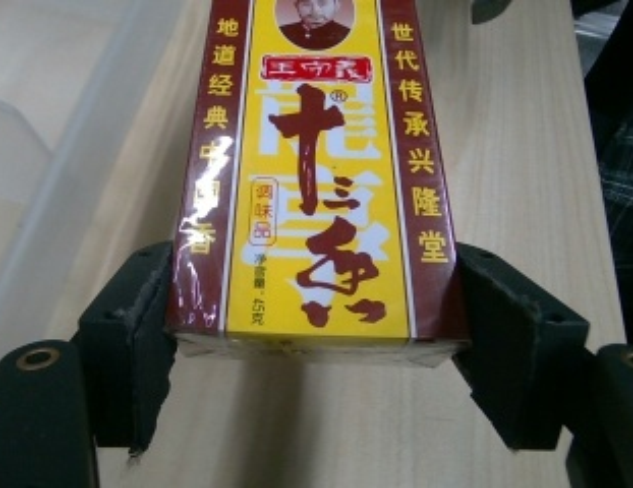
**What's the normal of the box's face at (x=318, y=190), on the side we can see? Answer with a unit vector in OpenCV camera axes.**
x=0.07, y=-0.41, z=-0.91

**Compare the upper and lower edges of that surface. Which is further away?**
The upper edge

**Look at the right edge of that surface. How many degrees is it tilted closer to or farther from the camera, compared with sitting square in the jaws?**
1° closer to the camera

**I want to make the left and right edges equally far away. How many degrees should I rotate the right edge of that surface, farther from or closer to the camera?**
Turn it 5° closer to the camera

